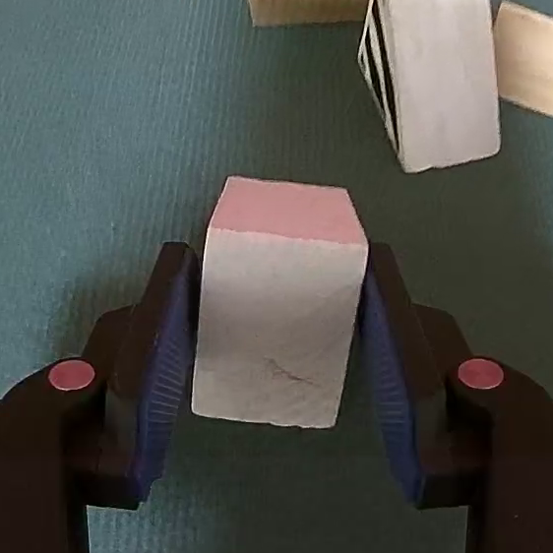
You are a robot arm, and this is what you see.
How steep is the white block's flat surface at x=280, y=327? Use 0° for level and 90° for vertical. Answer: 45°
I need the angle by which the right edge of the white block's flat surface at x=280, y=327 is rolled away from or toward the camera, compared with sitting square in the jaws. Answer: toward the camera by 5°
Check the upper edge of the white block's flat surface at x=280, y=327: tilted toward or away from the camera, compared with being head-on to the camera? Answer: toward the camera
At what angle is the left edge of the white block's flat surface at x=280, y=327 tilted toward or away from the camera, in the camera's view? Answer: away from the camera by 5°
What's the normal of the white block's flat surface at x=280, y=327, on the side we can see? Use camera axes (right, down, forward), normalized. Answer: (-0.08, 0.37, -0.92)
